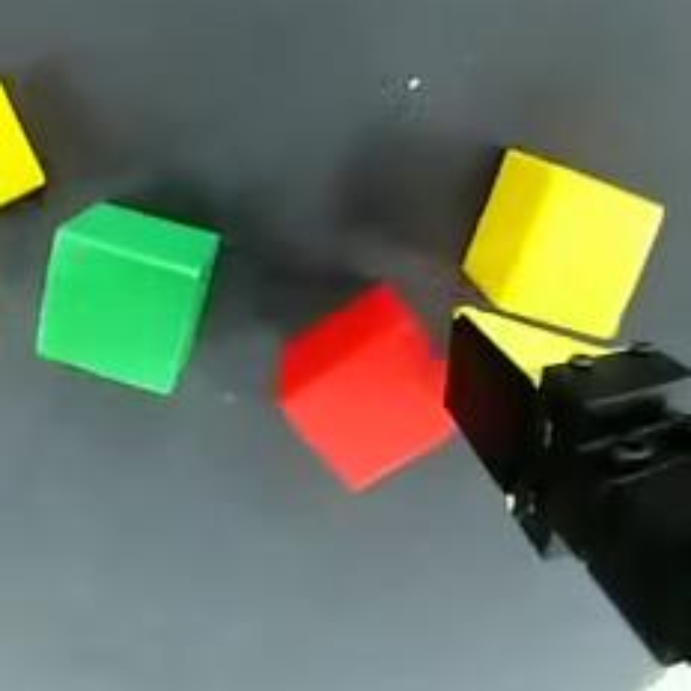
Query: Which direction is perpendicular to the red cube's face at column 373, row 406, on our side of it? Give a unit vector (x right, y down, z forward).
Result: [0.06, 0.36, -0.93]
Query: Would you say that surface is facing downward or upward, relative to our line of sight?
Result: down
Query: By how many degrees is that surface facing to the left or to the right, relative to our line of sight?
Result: 6 degrees right
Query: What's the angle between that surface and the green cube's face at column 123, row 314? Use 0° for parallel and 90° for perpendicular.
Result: 4 degrees
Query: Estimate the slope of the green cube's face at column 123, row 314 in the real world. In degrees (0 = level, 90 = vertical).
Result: 2 degrees
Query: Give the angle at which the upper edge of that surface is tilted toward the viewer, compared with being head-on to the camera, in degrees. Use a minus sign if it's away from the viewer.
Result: 23
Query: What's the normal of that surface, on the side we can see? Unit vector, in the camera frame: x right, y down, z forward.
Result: [0.07, 0.43, -0.90]
